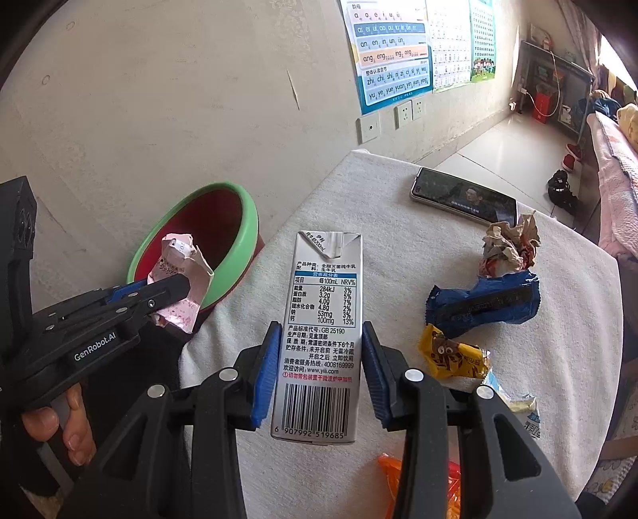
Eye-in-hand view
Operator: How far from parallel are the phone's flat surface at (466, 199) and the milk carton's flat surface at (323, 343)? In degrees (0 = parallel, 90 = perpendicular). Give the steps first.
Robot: Normal (right, down, forward): (-0.21, -0.54, -0.82)
Other normal: (-0.06, -0.50, -0.86)
Result: 9°
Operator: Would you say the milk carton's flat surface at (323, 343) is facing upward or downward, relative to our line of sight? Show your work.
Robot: Normal (right, down, forward): (-0.06, -0.50, -0.86)
Result: Up
